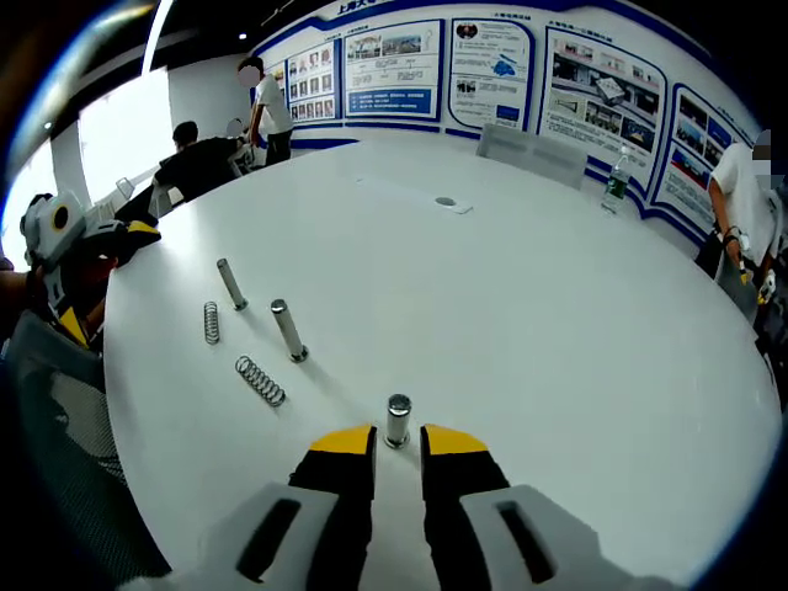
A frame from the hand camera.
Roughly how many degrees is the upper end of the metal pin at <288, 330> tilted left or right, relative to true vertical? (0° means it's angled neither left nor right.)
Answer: 0 degrees.
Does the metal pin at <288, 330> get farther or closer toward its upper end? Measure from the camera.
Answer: Closer.
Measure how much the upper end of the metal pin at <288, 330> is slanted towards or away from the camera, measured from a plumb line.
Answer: 1 degree towards.
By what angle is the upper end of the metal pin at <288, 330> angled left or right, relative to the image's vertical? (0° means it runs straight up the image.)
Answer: 23 degrees left.
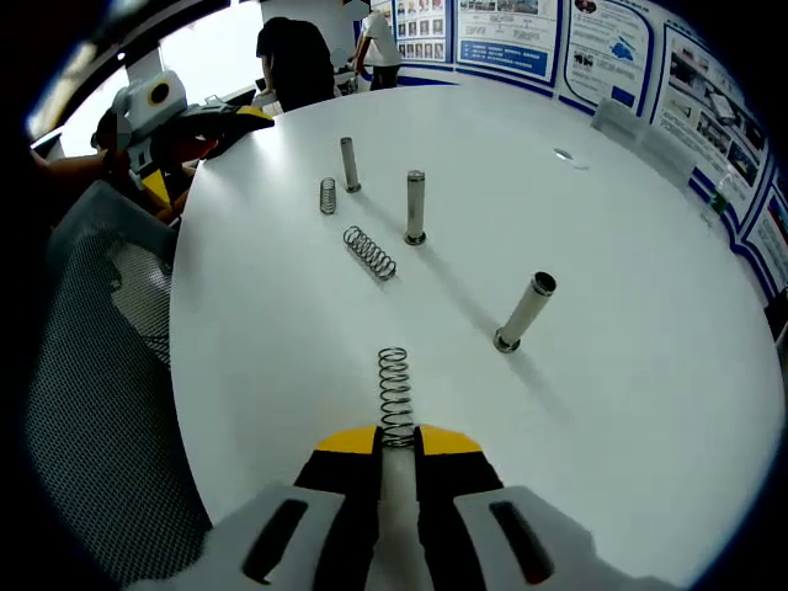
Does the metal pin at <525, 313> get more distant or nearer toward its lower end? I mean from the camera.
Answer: More distant.
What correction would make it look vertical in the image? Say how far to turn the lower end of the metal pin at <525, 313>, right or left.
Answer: Turn it 33 degrees right.
